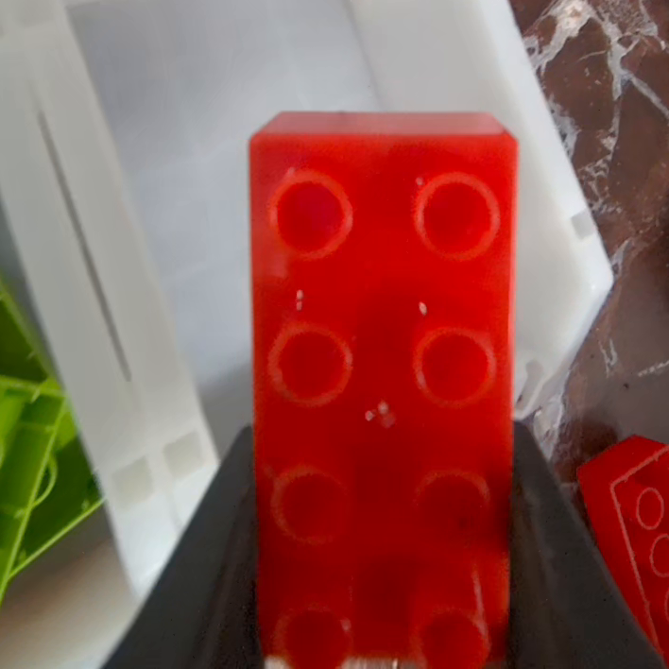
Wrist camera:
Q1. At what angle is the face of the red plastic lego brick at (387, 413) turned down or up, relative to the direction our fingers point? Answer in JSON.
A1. {"direction": "up", "degrees": 23}

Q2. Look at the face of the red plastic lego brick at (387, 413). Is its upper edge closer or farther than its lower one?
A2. closer

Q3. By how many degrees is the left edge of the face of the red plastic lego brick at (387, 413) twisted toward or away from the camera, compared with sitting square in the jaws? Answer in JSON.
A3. {"direction": "none", "degrees": 0}

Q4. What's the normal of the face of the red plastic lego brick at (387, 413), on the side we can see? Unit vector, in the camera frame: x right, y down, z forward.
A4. x=-0.07, y=0.39, z=-0.92

